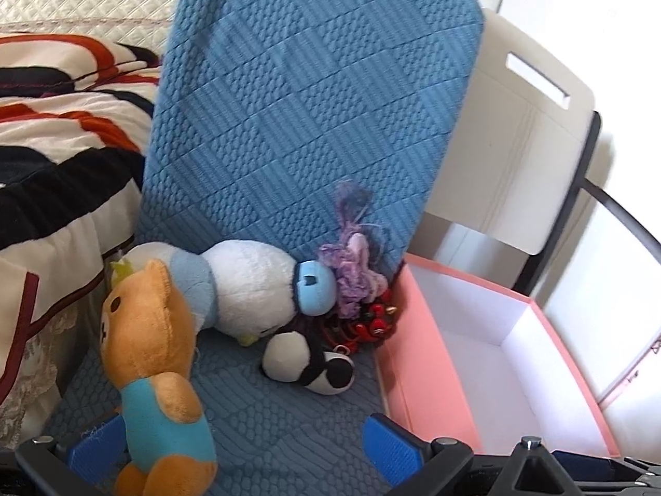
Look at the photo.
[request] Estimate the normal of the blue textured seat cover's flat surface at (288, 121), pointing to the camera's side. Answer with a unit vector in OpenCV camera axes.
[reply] x=0.12, y=0.41, z=-0.91
